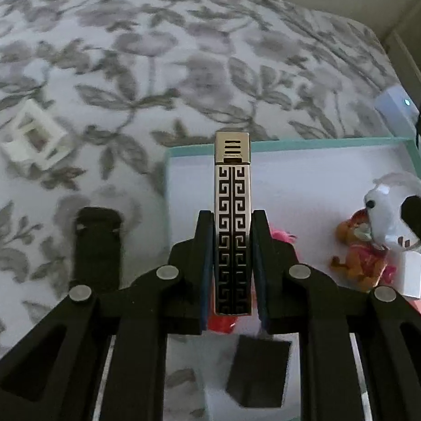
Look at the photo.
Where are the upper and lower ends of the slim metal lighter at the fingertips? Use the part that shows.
(233, 132) and (231, 316)
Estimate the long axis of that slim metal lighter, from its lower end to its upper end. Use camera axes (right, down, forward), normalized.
x=0.03, y=-0.99, z=0.15
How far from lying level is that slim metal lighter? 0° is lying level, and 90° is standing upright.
7 degrees
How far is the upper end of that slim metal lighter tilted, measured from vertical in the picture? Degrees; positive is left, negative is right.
-1
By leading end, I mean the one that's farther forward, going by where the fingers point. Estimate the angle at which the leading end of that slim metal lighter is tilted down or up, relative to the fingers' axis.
53 degrees up
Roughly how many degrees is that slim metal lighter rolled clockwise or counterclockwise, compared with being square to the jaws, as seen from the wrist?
1 degree clockwise
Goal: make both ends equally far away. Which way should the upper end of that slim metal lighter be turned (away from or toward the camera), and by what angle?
Turn it 6 degrees toward the camera
